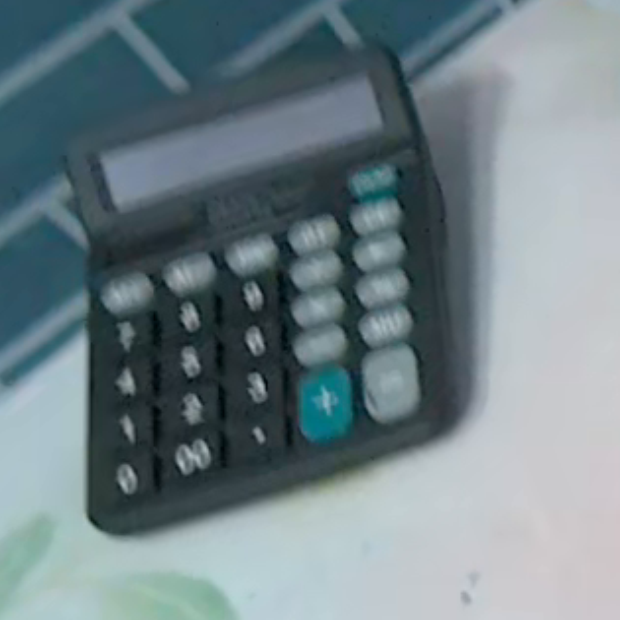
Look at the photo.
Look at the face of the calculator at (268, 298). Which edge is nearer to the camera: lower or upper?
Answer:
the lower edge
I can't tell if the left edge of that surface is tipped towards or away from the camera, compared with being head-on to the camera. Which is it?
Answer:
away from the camera
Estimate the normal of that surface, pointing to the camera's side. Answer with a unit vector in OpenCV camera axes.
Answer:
(-0.51, -0.46, -0.73)
